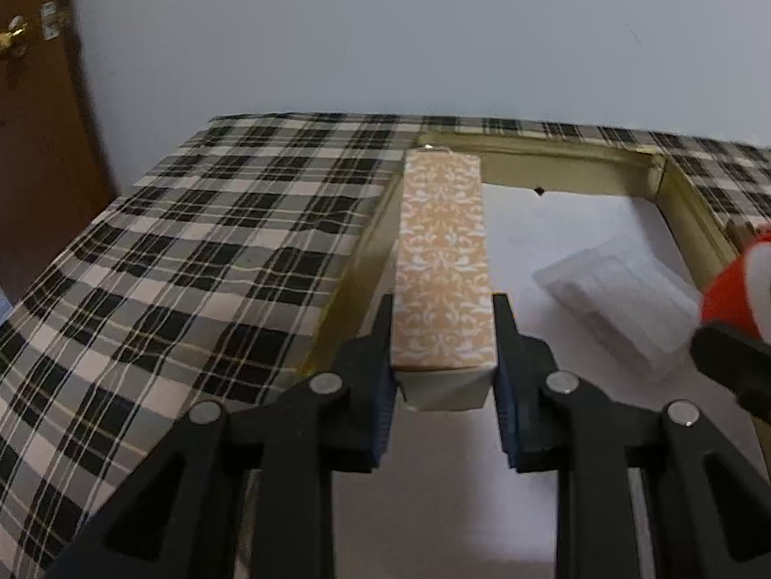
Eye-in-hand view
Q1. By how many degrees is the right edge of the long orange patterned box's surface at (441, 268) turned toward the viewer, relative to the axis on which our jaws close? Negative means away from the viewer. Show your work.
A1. Normal (right, down, forward): x=-0.09, y=-0.51, z=-0.86
Line between the fingertips: x=0.99, y=0.02, z=-0.13
Result: -1

